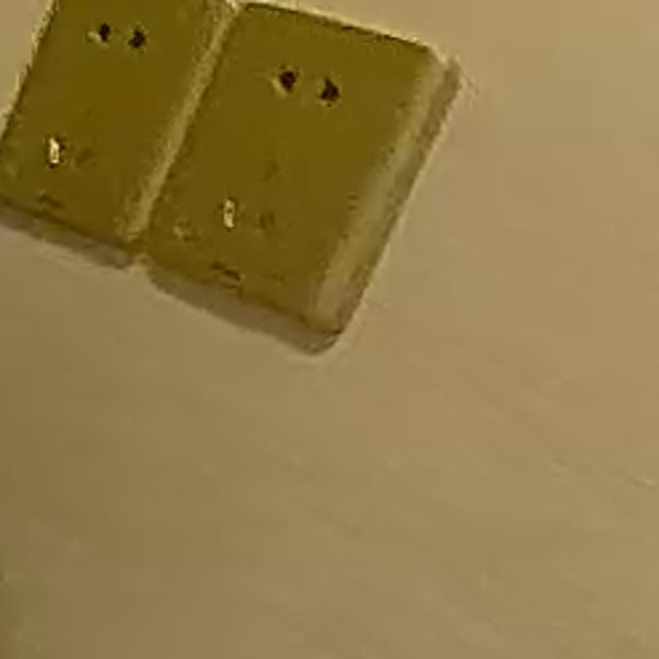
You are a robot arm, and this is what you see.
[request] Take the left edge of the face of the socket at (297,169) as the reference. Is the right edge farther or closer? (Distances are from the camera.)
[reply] closer
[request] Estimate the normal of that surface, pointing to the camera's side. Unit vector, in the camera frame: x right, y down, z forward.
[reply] x=-0.67, y=-0.28, z=-0.69
